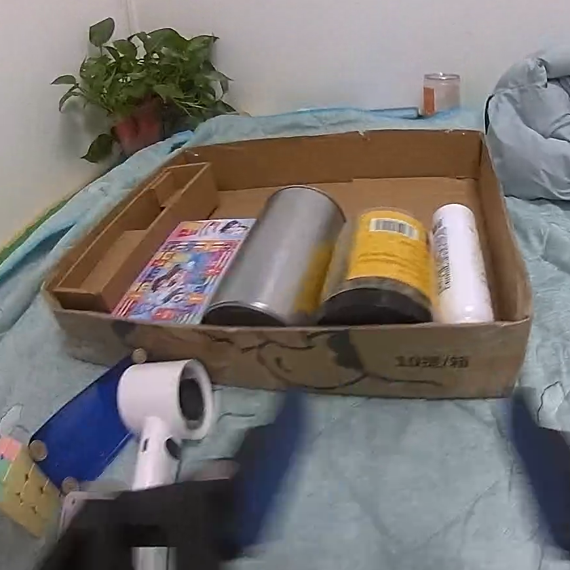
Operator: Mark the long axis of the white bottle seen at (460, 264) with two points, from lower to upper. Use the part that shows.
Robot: (467, 325) and (452, 203)
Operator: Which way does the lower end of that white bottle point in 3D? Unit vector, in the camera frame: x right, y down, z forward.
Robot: (-0.25, 0.67, -0.70)
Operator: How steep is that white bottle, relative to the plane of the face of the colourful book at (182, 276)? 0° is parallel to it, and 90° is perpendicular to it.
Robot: 1°.
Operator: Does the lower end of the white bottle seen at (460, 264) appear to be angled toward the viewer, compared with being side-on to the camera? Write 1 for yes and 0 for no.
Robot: 1
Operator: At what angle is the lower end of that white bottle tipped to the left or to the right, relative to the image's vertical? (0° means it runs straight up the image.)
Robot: Right by 7°.
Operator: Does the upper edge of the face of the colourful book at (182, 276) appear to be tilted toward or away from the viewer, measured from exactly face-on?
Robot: Away.
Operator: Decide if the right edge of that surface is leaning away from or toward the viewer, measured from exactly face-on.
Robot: Toward.
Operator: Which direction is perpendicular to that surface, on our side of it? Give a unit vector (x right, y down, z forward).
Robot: (-0.21, -0.75, -0.62)
